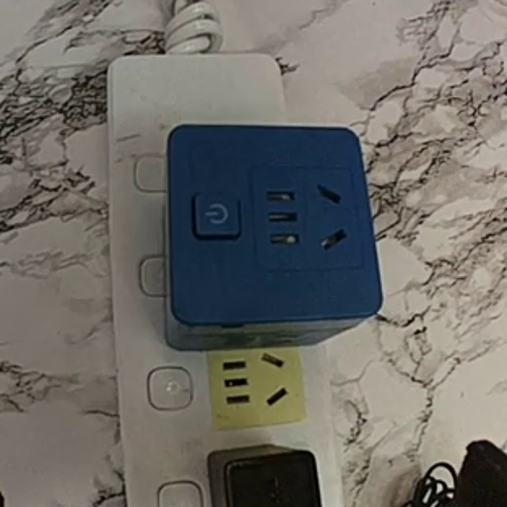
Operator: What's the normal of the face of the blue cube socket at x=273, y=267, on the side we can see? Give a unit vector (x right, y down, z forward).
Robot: (0.17, -0.26, -0.95)
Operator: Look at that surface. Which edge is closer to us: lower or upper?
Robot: The lower edge
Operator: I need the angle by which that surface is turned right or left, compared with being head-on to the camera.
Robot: Right by 12 deg
